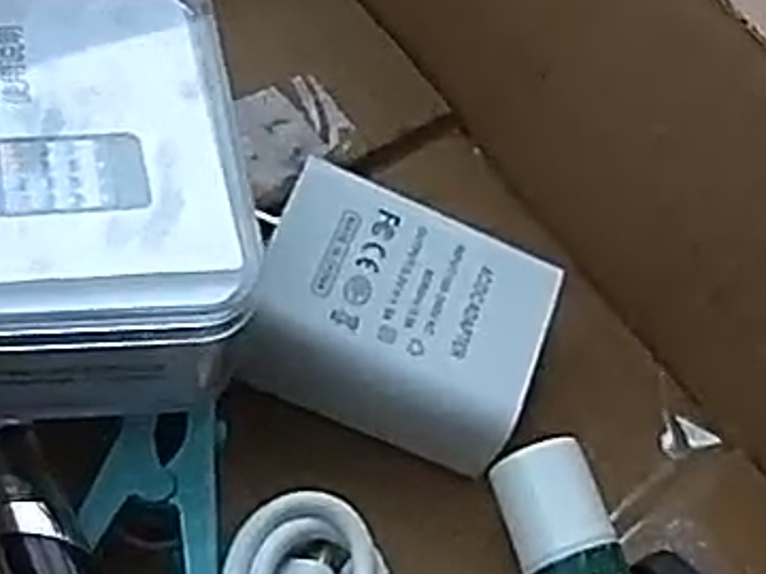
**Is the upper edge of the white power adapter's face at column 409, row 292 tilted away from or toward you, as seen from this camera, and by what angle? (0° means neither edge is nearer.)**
away by 28 deg

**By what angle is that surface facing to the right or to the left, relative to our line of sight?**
right by 17 deg

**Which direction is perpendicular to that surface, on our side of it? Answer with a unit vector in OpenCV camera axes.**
[0.25, -0.46, -0.85]

